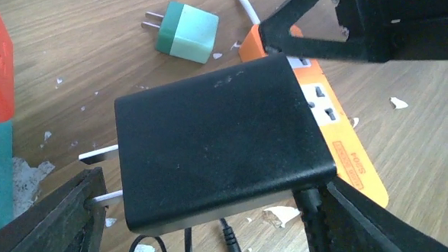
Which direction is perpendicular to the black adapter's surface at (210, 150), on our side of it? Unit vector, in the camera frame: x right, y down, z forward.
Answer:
(-0.06, -0.33, -0.94)
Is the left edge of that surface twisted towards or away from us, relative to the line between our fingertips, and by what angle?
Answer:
6° away.
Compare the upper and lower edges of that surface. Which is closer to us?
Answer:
Lower.
